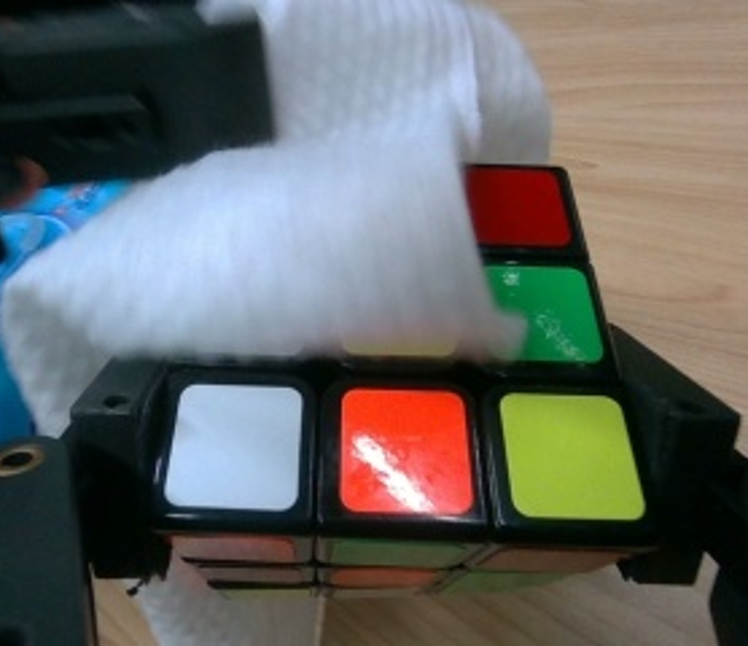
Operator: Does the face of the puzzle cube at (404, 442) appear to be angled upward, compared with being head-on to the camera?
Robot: Yes.
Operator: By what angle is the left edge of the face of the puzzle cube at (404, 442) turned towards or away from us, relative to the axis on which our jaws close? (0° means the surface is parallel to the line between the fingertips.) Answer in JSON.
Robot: {"direction": "away", "degrees": 2}
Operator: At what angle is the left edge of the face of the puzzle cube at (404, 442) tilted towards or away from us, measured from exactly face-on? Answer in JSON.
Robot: {"direction": "towards", "degrees": 7}
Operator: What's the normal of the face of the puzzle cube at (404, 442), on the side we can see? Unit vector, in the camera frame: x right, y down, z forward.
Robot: (0.06, -0.51, -0.86)
